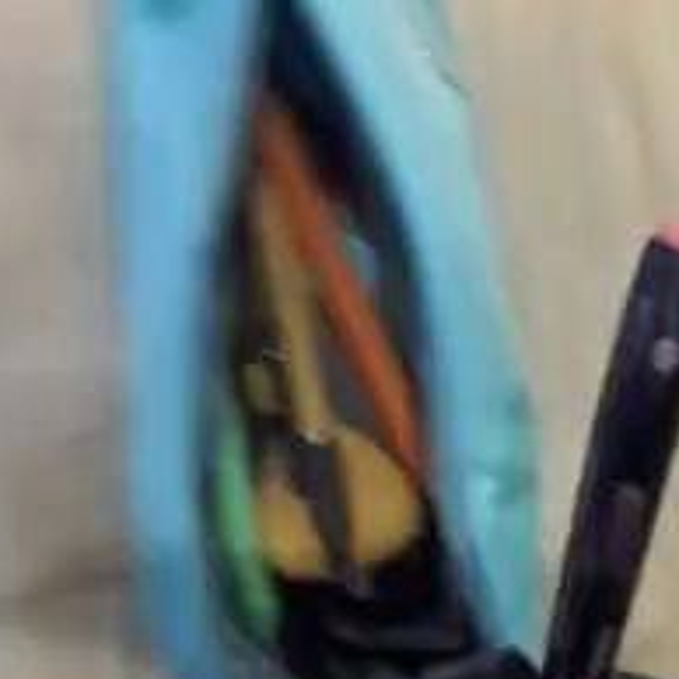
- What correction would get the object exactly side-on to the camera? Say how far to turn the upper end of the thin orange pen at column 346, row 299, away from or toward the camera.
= turn it toward the camera by 10 deg
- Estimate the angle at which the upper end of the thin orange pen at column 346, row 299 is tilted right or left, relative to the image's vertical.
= left by 24 deg
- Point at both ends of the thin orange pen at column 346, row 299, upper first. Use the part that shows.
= column 258, row 103 and column 427, row 478
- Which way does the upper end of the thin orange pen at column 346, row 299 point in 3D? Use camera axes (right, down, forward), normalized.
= [-0.40, -0.90, 0.15]
